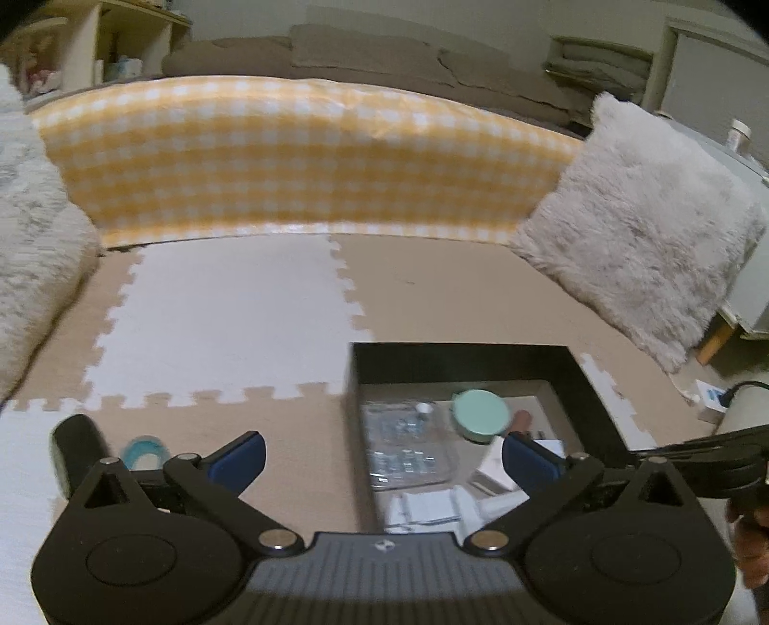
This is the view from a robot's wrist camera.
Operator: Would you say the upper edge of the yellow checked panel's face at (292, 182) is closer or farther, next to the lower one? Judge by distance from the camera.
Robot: Closer
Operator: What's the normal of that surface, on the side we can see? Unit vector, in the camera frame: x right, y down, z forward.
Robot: (0.20, 0.80, -0.57)
